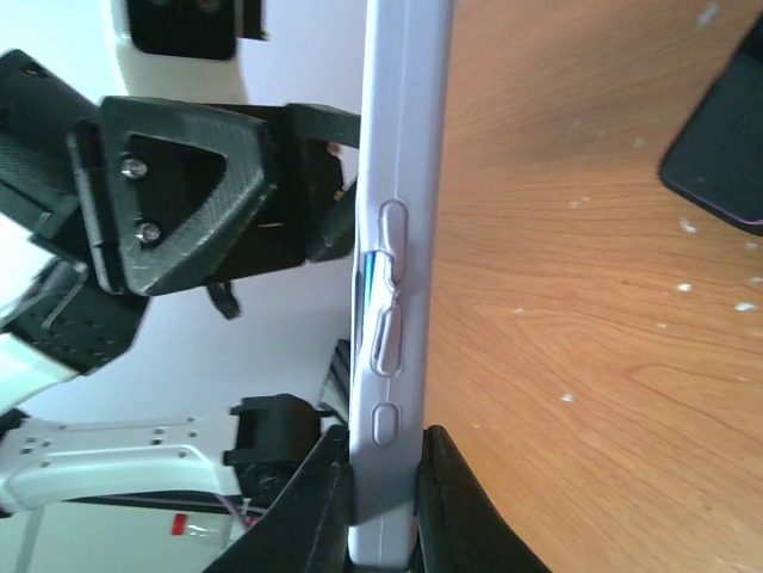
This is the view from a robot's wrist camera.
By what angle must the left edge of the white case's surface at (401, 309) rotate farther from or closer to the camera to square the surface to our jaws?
Turn it 2 degrees farther from the camera
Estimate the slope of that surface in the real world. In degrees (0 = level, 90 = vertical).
74 degrees
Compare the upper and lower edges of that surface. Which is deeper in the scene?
The lower edge
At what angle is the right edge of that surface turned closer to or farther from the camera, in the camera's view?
3 degrees farther from the camera
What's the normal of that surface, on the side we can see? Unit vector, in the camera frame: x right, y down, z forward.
(0.02, 0.17, -0.99)
